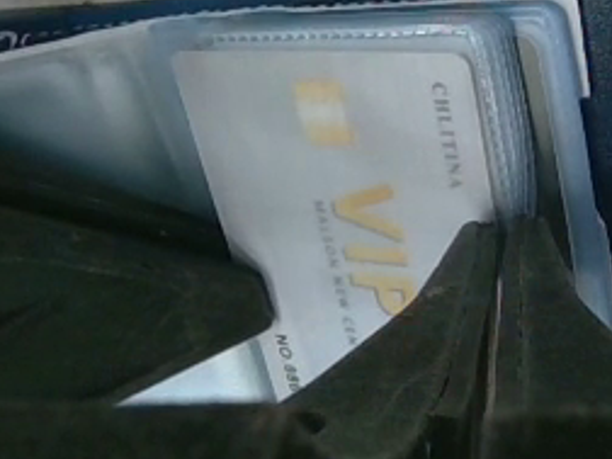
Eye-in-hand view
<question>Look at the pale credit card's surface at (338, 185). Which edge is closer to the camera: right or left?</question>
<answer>the right edge</answer>
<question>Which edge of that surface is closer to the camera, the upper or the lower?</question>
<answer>the upper edge</answer>
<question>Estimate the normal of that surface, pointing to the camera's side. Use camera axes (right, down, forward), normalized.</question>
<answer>[-0.55, 0.53, -0.65]</answer>
